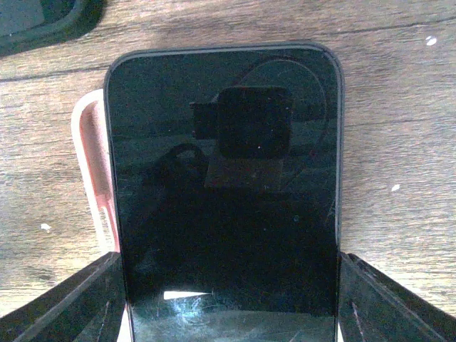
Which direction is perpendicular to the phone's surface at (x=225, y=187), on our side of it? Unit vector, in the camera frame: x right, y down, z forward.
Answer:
x=-0.06, y=0.15, z=-0.99
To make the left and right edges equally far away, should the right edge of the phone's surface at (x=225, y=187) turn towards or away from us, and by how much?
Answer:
Turn it away from us by 4 deg.
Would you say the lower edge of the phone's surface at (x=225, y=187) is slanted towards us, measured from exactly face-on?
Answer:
No.
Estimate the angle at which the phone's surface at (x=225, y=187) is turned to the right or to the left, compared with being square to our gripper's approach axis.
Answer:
Left by 3 deg.
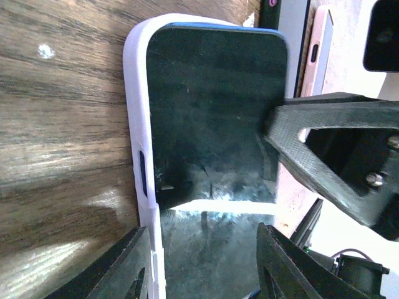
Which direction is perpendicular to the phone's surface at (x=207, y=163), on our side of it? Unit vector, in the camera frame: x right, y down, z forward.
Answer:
x=0.56, y=0.19, z=-0.80
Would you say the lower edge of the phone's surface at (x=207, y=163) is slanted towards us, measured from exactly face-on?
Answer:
No.
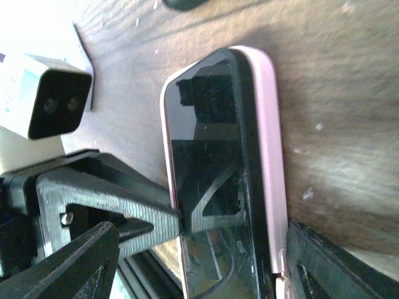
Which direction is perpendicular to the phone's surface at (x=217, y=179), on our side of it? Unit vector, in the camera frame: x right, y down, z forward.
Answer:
x=-0.84, y=0.14, z=-0.52
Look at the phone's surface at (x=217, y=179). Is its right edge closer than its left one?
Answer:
Yes.
